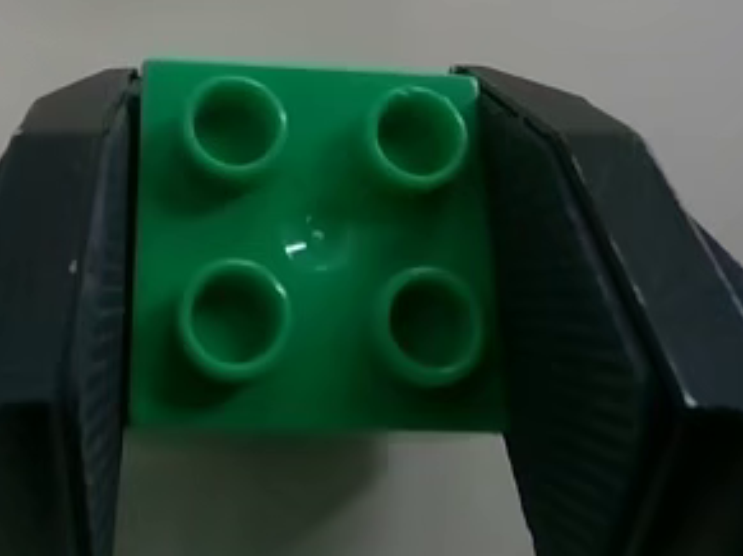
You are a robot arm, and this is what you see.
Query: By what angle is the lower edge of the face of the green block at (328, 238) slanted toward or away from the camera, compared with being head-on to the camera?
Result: 8 degrees toward.
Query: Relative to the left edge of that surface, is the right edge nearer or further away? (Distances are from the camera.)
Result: Further away.
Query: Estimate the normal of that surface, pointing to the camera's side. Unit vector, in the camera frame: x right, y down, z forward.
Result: x=0.21, y=-0.11, z=-0.97
